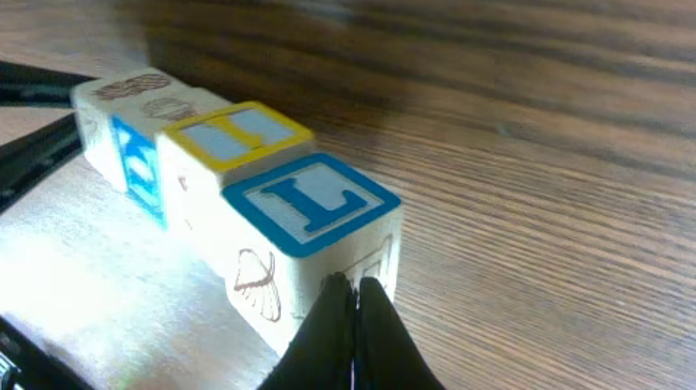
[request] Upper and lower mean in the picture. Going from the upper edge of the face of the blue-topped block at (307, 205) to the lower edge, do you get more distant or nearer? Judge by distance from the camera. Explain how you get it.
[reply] Normal (right, down, forward): (0.05, -0.79, -0.61)
Result: Nearer
